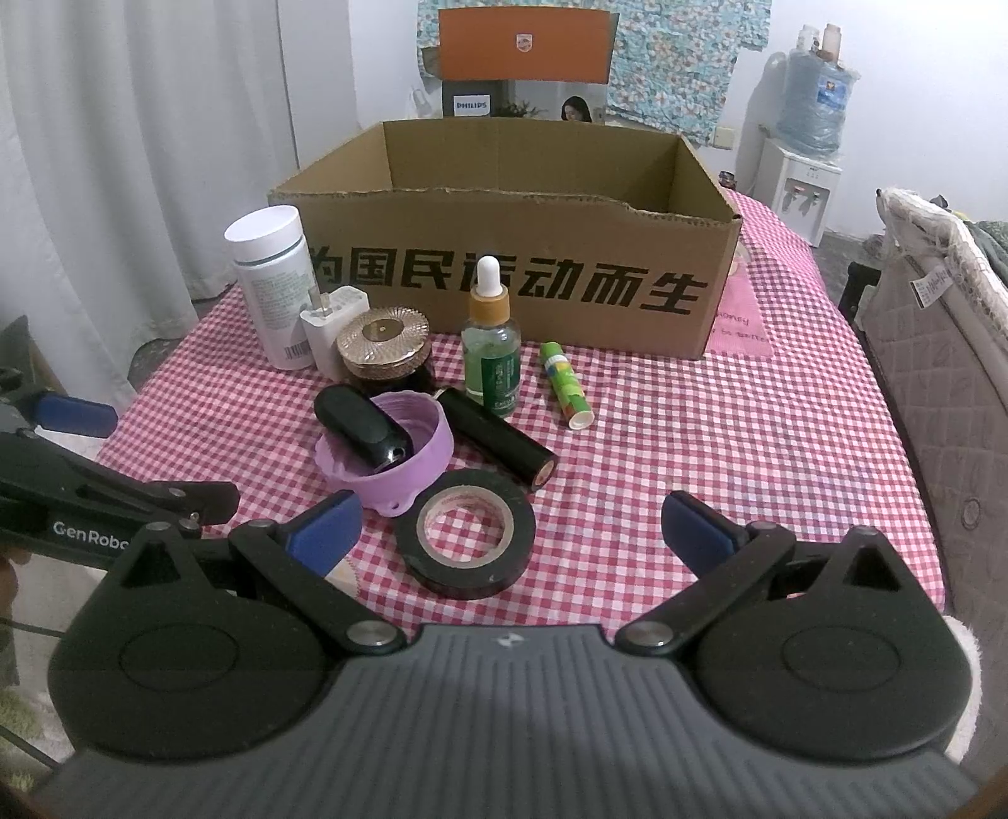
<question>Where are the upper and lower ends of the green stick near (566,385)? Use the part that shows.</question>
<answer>(545,342) and (586,428)</answer>
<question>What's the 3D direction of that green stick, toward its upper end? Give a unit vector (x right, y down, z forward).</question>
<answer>[-0.23, -0.73, 0.65]</answer>
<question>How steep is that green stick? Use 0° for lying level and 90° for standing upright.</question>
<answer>1 degree</answer>
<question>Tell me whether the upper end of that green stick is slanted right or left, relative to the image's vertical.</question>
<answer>Left</answer>
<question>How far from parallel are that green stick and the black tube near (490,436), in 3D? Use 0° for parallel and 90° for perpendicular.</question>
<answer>31 degrees</answer>
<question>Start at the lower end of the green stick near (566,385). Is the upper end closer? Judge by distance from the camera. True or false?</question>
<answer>False</answer>
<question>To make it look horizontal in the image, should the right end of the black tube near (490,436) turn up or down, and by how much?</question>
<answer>Turn it 39 degrees up</answer>
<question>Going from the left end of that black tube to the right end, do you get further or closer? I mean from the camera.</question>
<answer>Closer</answer>
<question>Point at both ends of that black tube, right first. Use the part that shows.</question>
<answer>(547,481) and (435,391)</answer>
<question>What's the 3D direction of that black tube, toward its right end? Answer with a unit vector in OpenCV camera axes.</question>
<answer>[0.71, 0.53, -0.47]</answer>
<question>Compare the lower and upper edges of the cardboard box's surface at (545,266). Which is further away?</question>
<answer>Lower</answer>
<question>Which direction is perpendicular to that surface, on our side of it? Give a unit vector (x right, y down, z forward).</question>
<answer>[-0.17, 0.71, -0.68]</answer>
